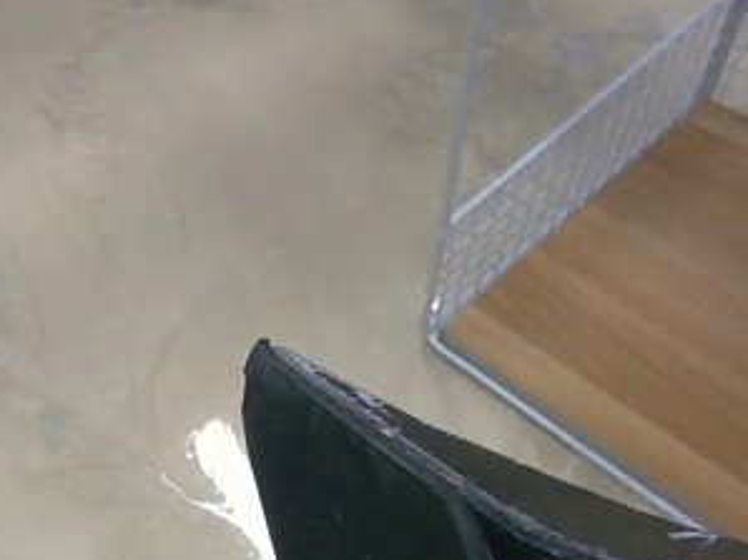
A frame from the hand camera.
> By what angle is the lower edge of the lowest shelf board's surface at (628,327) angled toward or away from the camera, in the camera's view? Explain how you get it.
Normal (right, down, forward): x=0.04, y=-0.59, z=-0.81
Result: toward by 34 degrees
